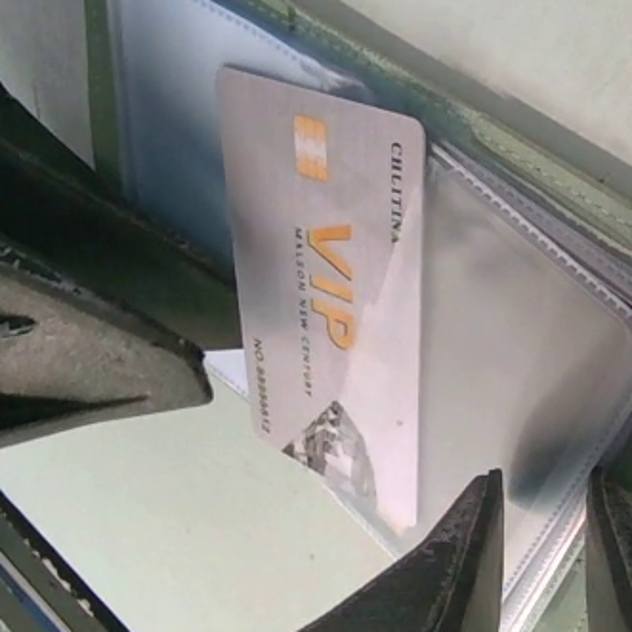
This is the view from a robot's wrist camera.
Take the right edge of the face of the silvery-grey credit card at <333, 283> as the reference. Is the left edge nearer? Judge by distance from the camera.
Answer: no
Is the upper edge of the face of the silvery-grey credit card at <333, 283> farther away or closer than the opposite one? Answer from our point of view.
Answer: closer
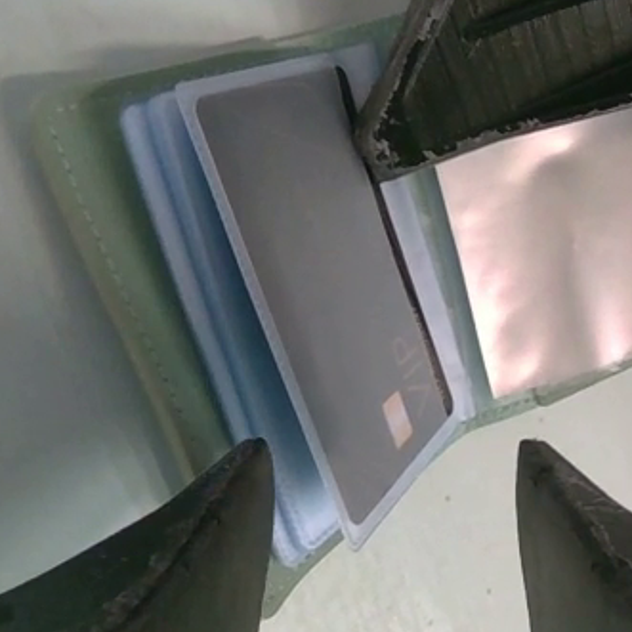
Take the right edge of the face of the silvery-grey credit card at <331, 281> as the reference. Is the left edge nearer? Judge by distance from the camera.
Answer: yes
